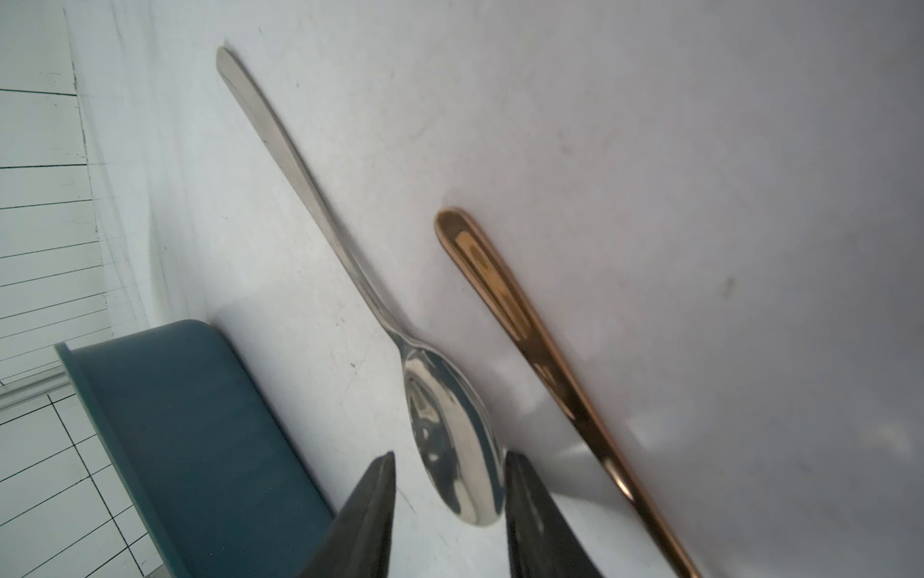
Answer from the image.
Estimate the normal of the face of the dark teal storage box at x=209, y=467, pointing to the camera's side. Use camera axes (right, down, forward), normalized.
[0.68, -0.55, -0.47]
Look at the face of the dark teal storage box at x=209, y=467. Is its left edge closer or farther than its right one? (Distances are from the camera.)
closer
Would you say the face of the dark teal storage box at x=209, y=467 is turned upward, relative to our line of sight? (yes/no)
yes
